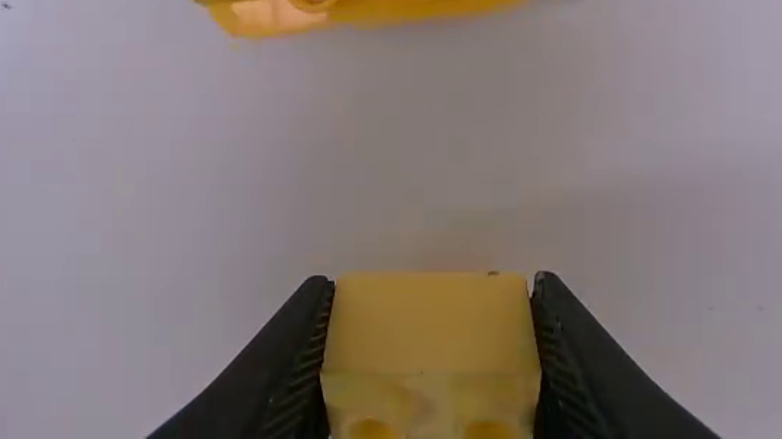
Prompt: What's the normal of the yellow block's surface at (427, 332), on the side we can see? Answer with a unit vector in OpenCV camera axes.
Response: x=-0.05, y=-0.72, z=-0.69

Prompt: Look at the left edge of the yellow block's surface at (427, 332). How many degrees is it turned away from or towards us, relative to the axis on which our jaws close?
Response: 0 degrees.

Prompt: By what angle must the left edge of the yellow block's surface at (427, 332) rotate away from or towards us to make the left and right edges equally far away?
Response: Turn it towards us by 1 degree.

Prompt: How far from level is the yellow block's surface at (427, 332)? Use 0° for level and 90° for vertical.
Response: 72 degrees.

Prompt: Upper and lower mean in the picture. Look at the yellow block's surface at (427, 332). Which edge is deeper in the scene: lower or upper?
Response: Upper.

